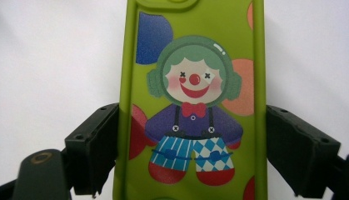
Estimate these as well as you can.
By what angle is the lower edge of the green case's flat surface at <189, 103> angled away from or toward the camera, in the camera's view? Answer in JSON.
{"direction": "toward", "degrees": 6}

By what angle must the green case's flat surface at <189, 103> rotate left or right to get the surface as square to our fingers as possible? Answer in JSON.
{"turn": "right", "degrees": 1}

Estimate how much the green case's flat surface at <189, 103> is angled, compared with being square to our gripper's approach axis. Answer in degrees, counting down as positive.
-25

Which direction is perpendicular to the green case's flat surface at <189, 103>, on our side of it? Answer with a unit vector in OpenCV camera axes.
x=0.00, y=-0.13, z=-0.99

